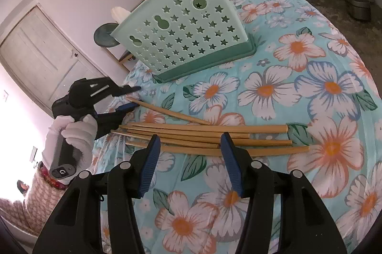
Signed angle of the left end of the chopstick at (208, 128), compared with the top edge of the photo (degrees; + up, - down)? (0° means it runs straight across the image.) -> 2
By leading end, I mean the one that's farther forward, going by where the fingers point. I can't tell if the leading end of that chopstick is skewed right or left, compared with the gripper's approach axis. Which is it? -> left
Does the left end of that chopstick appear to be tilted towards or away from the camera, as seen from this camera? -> away
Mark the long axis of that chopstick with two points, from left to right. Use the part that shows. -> (129, 123) and (287, 128)
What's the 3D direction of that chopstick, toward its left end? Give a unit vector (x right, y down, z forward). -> (-0.81, -0.04, 0.59)
